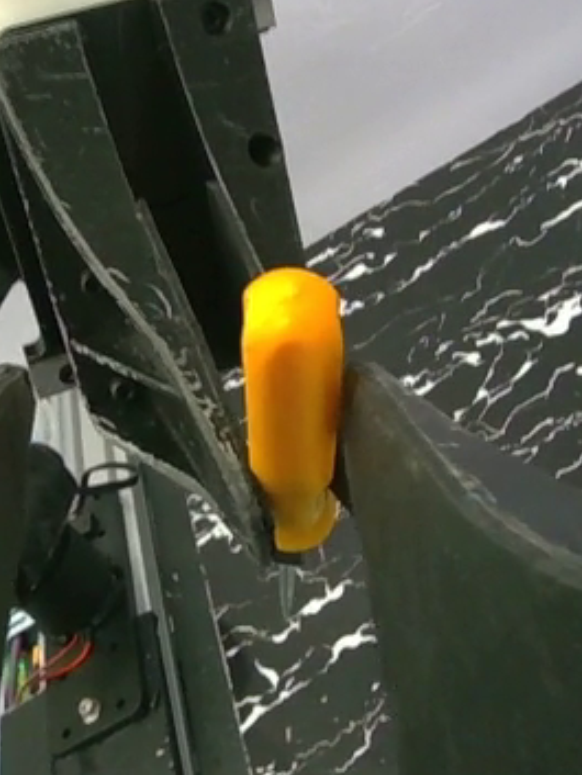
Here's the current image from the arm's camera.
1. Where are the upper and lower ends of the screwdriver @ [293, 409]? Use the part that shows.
[288, 268] and [298, 556]
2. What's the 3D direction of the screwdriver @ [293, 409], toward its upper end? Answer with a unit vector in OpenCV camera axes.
(-0.02, -0.67, -0.75)
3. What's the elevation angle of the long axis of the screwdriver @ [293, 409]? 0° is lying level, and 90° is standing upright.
65°.
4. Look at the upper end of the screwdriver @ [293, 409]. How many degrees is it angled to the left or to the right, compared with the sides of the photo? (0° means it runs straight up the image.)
Left by 2°.
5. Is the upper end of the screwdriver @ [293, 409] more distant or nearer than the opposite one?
Nearer.
